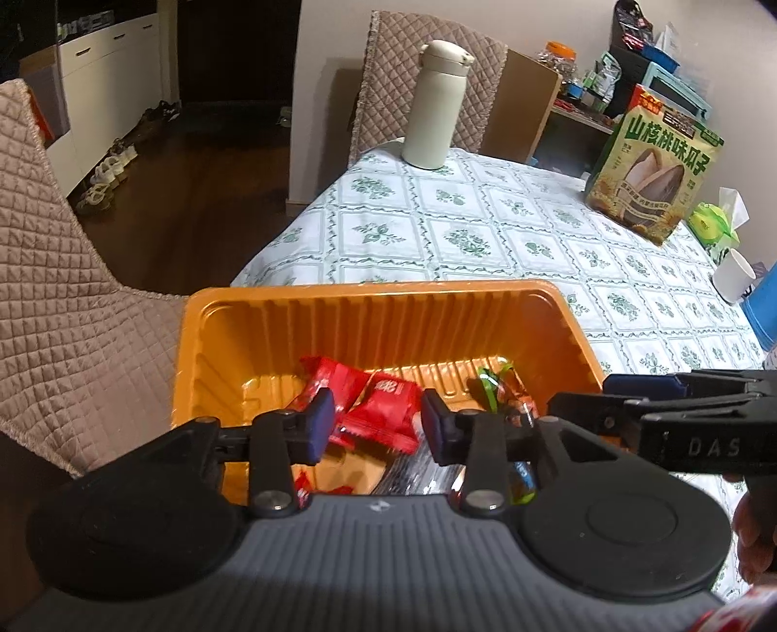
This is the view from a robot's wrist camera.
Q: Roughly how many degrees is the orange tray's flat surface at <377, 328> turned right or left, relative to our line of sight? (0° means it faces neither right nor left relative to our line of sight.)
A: right by 17°
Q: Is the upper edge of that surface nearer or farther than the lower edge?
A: nearer
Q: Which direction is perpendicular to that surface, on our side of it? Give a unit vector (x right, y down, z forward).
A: (0.25, 0.60, -0.76)
